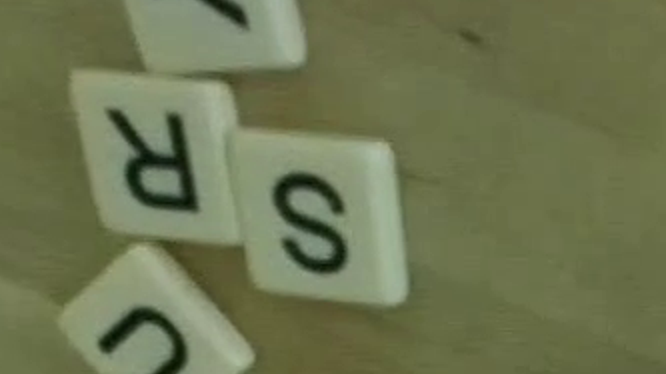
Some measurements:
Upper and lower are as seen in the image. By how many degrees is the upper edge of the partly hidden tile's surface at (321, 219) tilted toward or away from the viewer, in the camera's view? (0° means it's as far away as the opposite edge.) toward by 17°
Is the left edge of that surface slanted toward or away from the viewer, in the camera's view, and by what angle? away by 32°
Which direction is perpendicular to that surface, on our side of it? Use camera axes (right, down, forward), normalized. [-0.50, 0.23, -0.83]
